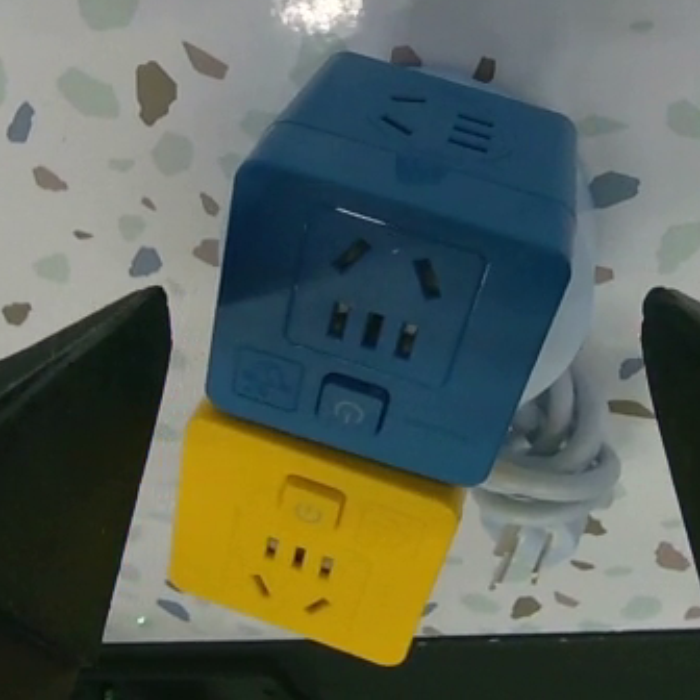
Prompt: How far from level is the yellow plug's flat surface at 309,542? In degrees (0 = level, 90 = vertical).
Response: 9 degrees

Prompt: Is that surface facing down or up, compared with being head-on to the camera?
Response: Down

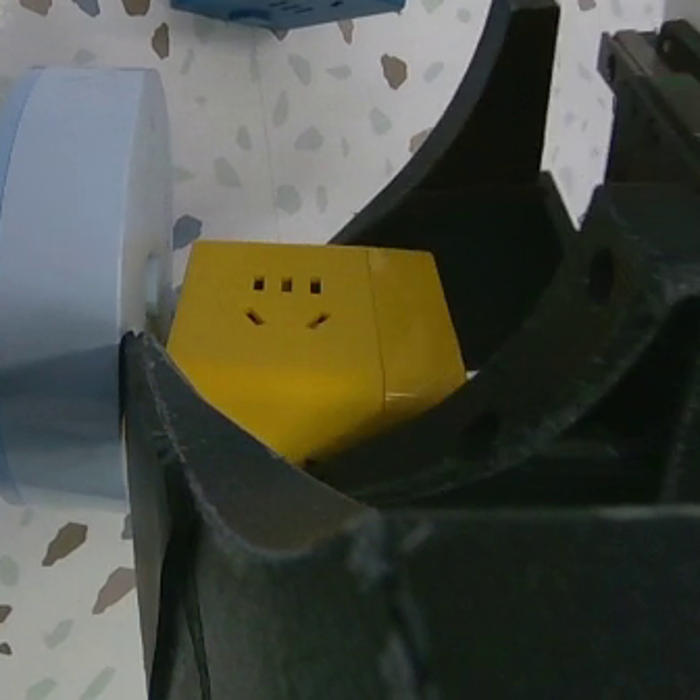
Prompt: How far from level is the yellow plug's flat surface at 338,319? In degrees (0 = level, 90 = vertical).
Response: 73 degrees

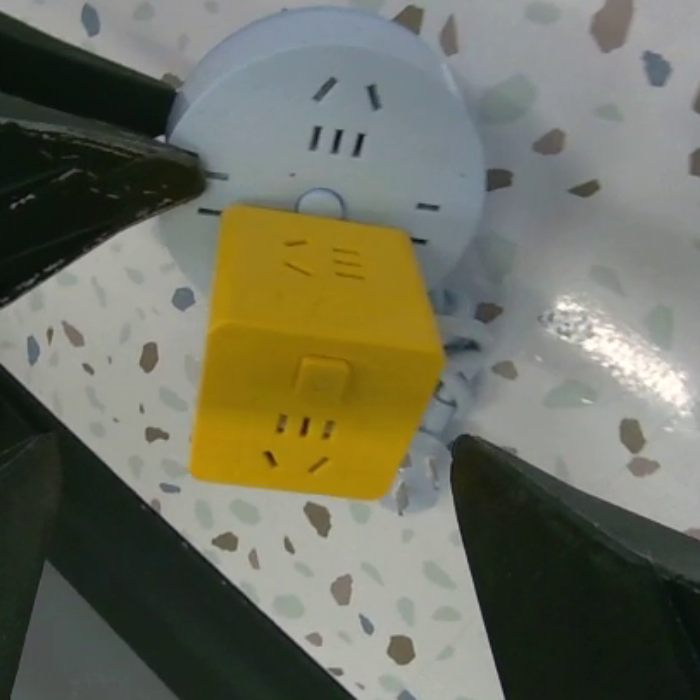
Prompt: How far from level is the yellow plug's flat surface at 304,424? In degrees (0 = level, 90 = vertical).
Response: 35 degrees

